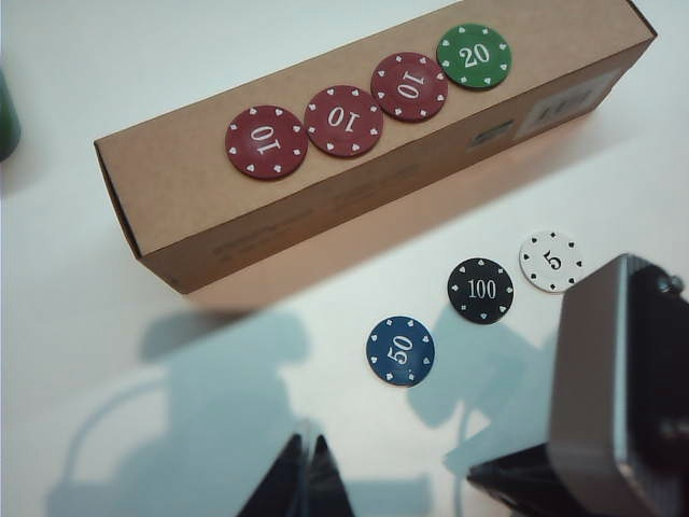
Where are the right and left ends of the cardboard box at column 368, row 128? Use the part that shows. column 651, row 14 and column 121, row 228
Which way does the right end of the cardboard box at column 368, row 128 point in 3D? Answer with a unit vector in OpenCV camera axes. x=0.90, y=-0.41, z=0.16
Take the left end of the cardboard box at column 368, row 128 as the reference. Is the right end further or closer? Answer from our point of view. Further
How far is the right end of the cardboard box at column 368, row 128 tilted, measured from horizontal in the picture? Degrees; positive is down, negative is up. -22
